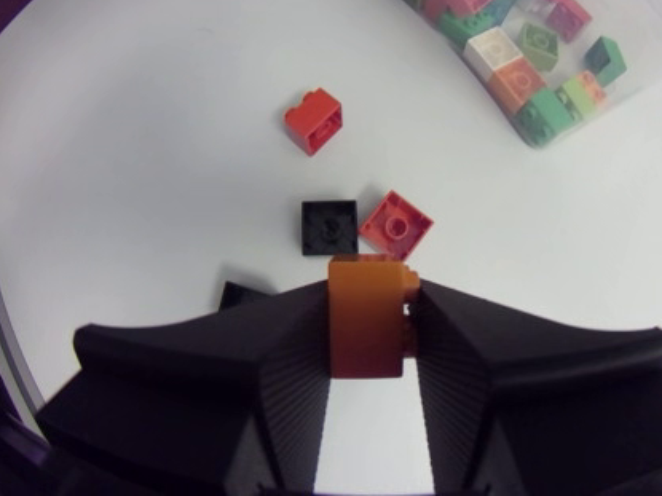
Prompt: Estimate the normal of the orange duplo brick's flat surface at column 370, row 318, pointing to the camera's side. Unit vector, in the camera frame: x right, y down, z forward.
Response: (-0.10, 0.09, -0.99)

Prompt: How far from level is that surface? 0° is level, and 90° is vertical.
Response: 13°

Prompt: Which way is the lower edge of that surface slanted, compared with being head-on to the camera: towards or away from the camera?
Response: Away

